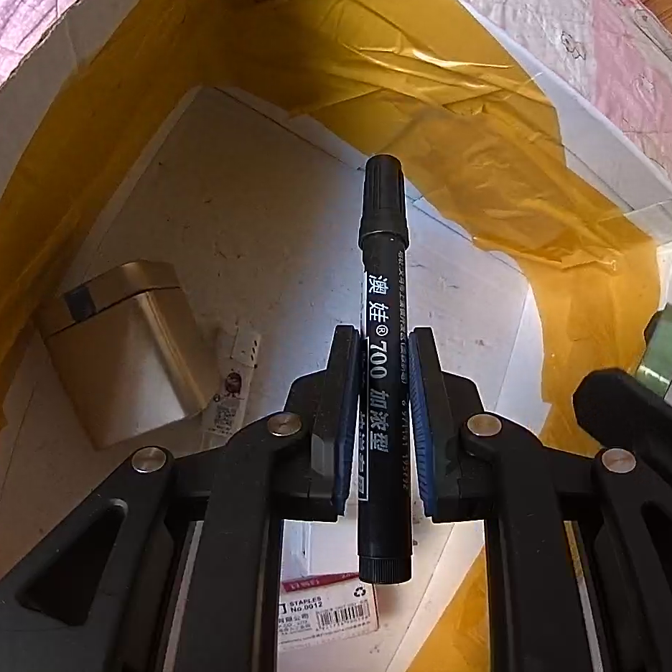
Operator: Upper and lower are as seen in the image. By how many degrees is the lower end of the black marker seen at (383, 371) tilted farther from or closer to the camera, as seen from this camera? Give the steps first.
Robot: Ends: lower (385, 583); upper (381, 155)
Axis, upper to lower (right, down, forward): [-0.04, 0.95, -0.30]
Result: 16° closer to the camera
